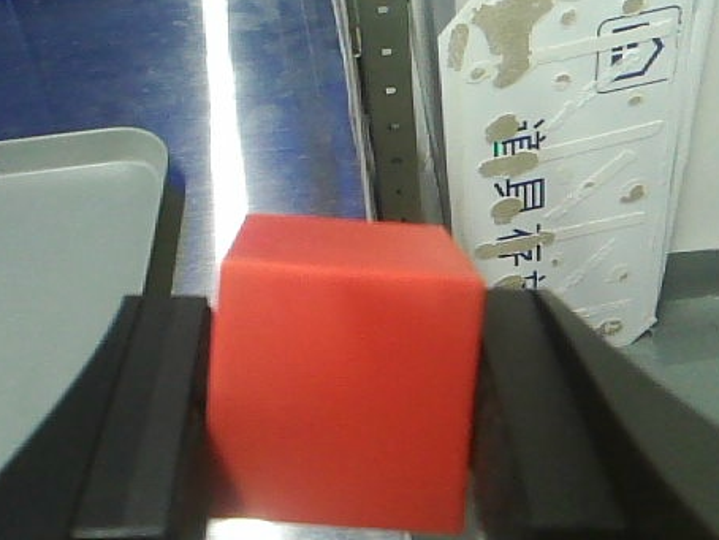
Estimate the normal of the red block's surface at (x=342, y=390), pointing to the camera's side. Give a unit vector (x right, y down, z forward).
x=0.05, y=0.29, z=-0.96
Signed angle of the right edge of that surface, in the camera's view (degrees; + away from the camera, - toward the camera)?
2
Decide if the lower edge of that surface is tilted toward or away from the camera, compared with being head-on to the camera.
away
